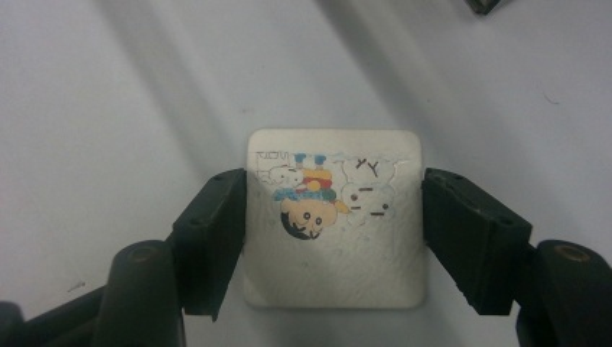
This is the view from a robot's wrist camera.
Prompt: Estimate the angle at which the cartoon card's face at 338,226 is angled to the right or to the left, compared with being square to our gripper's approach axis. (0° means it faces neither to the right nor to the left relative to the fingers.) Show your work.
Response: Normal (right, down, forward): (-0.01, -0.10, -0.99)
Fingers: (-0.01, -0.31, 0.95)
Result: 1° left.

